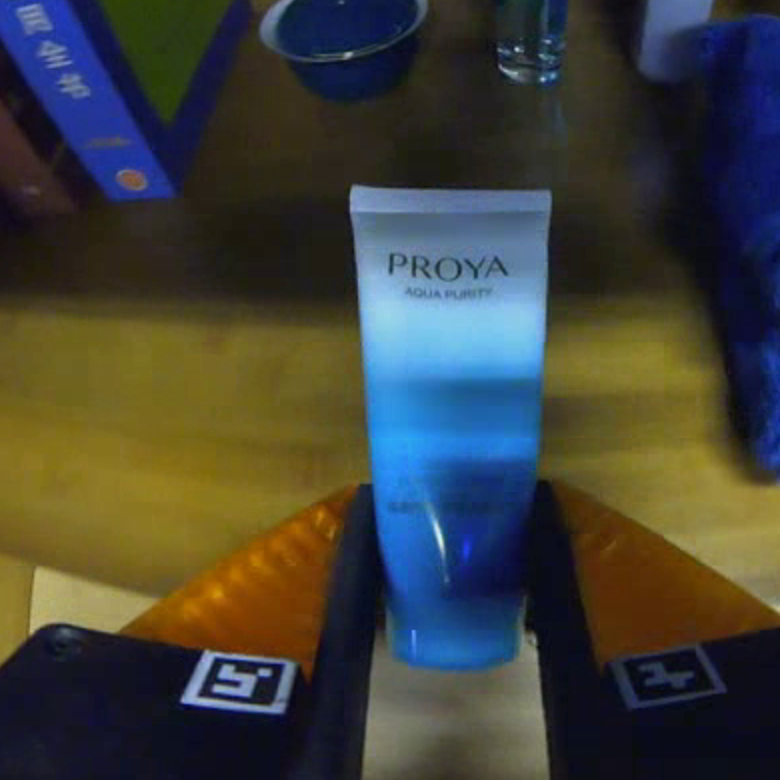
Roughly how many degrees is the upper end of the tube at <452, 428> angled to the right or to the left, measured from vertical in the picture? Left by 2°
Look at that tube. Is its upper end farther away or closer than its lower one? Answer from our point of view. Closer
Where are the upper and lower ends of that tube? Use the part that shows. <443, 184> and <462, 667>
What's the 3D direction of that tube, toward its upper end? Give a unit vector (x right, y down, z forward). [-0.05, -0.93, -0.37]
